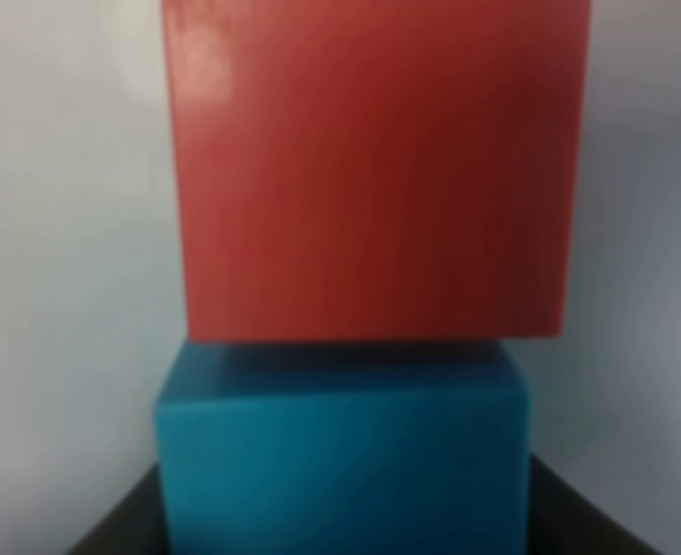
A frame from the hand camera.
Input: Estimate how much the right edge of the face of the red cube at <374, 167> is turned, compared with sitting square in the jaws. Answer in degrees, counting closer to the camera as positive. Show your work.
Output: Normal (right, down, forward): [0.08, 0.27, -0.96]
Line between the fingertips: [1.00, 0.01, 0.07]
Result: -1
